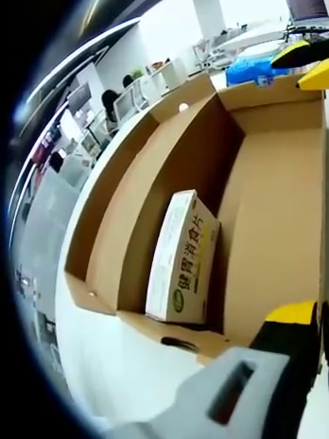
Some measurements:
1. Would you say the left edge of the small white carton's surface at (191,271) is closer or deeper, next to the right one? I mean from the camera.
closer
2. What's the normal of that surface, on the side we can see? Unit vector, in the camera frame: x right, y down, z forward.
[0.70, -0.04, -0.71]
